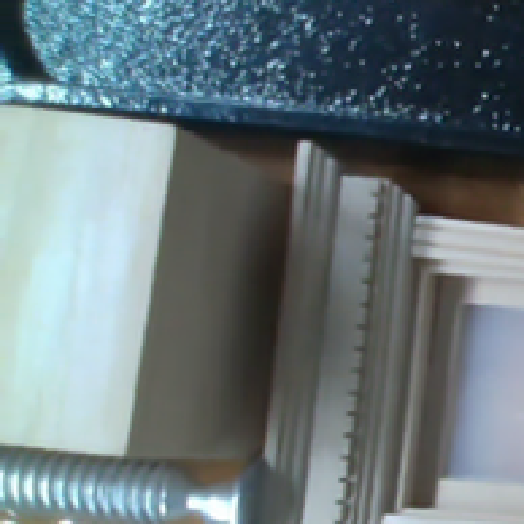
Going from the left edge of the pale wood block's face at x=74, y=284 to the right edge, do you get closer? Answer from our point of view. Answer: Yes.
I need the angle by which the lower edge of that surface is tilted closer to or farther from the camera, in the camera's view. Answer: 9° closer to the camera.
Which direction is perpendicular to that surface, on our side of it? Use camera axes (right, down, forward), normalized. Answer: x=-0.40, y=-0.15, z=-0.90
